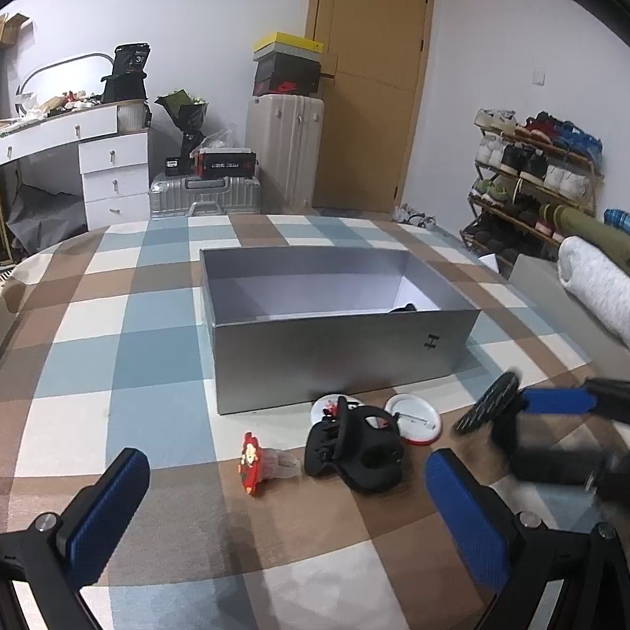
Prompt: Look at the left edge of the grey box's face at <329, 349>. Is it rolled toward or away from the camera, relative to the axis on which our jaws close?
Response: Toward.

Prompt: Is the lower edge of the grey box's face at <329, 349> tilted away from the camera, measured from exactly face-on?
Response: Yes.

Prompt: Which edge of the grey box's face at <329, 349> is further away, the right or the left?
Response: Right.

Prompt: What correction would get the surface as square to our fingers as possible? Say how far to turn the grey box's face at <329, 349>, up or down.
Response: Turn it up by 27 degrees.

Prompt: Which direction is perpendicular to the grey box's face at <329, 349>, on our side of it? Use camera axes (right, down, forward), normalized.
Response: (0.34, 0.55, -0.76)

